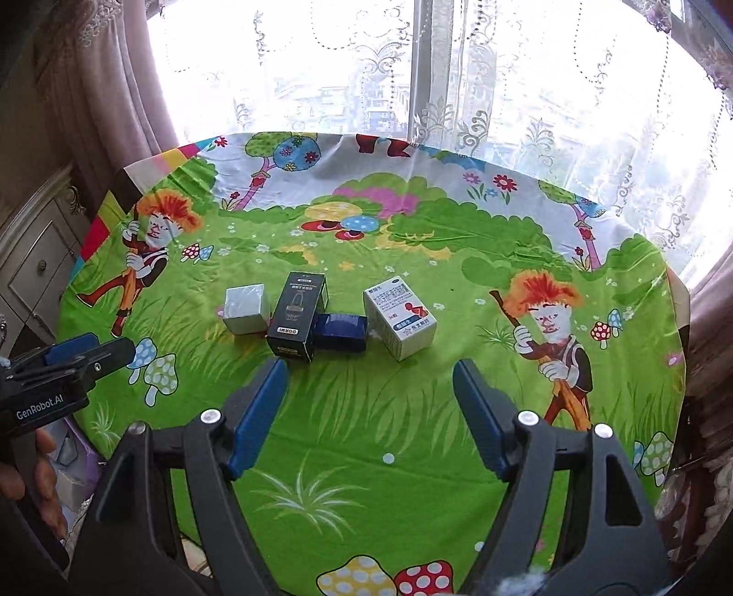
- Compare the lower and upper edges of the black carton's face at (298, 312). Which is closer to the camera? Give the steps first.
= Normal (right, down, forward): [0.01, -0.62, -0.79]
Result: the lower edge
